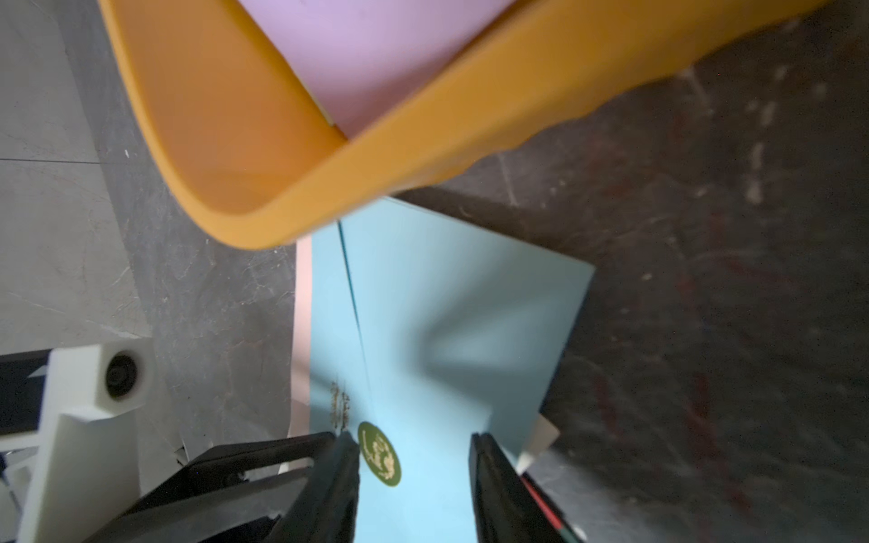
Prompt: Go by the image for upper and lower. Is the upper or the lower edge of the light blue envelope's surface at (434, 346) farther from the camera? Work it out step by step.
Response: Normal (right, down, forward): x=-0.55, y=0.19, z=-0.81
Result: Lower.

